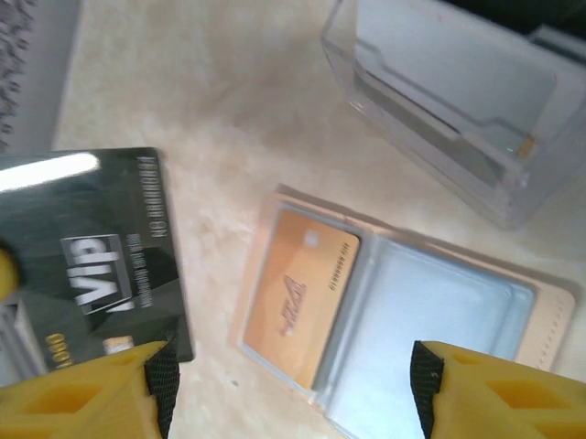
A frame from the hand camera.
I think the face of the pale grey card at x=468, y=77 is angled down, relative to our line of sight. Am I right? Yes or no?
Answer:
yes
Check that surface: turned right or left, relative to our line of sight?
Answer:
left
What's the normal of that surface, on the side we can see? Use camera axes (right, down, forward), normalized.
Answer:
(-0.83, 0.46, -0.32)
